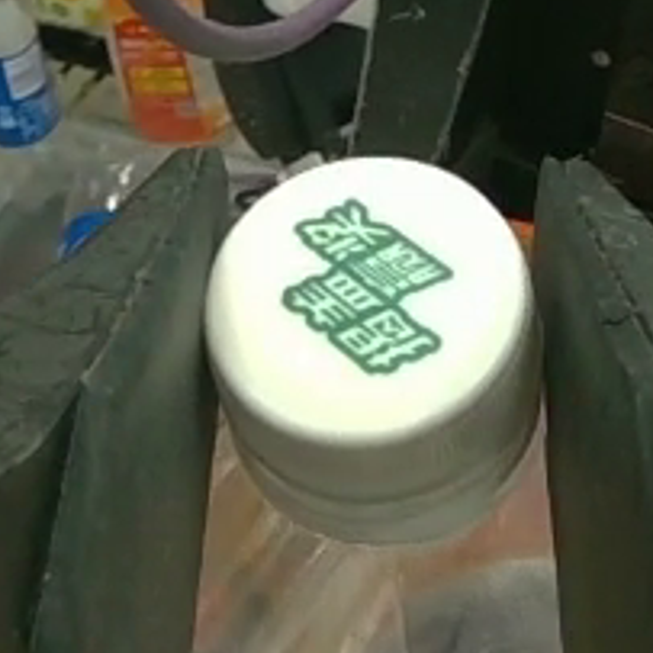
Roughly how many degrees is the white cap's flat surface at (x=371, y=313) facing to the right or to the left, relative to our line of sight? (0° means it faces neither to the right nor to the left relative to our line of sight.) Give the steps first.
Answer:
Normal (right, down, forward): (-0.12, -0.40, -0.91)
Result: 6° left
